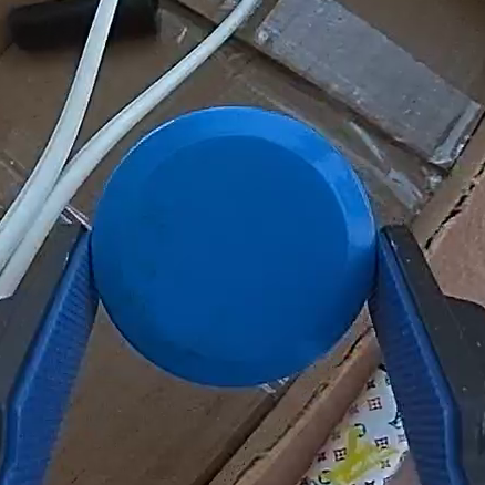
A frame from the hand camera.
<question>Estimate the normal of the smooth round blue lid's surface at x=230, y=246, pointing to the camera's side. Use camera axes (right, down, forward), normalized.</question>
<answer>x=-0.01, y=0.10, z=-1.00</answer>
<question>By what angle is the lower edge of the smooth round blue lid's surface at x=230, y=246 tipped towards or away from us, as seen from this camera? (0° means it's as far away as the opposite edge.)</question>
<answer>6° away from us</answer>
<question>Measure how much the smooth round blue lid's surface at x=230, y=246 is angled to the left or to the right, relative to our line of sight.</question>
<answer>1° to the left</answer>
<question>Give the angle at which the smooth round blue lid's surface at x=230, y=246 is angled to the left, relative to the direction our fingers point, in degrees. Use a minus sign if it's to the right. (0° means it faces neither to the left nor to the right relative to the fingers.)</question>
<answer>2</answer>
